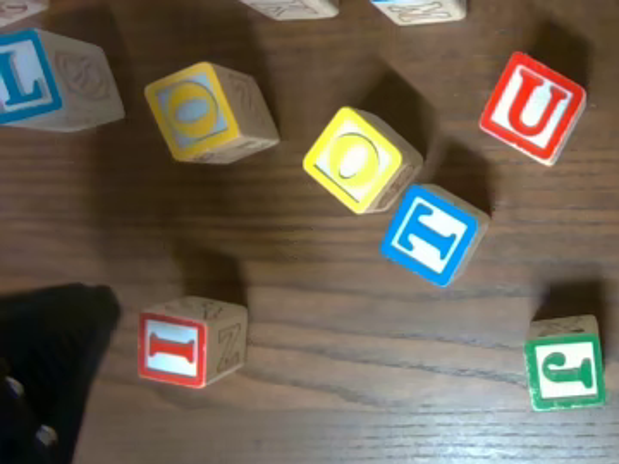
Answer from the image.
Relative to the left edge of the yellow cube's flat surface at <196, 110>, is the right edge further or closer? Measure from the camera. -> Closer
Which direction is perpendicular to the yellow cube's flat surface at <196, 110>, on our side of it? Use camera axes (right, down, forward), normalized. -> x=-0.45, y=0.10, z=-0.89
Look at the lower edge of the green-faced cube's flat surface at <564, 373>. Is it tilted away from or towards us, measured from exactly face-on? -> Away from us
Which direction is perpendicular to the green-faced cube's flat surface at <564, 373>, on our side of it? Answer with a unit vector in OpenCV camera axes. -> x=-0.46, y=0.08, z=-0.89
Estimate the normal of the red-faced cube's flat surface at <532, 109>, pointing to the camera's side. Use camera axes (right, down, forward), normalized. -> x=-0.45, y=0.09, z=-0.89
